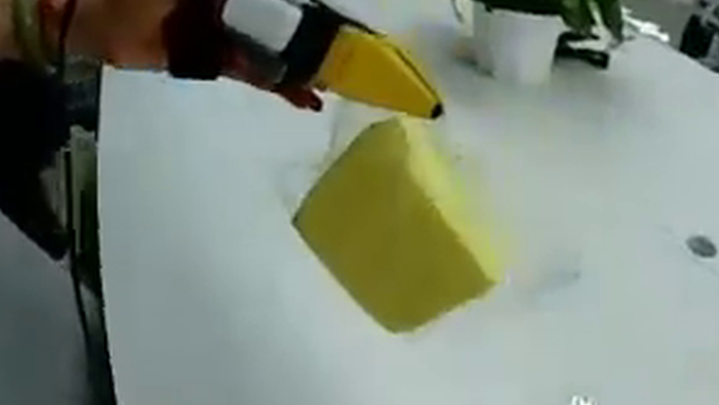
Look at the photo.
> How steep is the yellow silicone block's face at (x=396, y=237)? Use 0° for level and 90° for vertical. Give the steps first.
Normal (right, down, forward): [-0.45, 0.31, -0.84]
Up: [-0.02, -0.79, -0.61]
Result: 74°
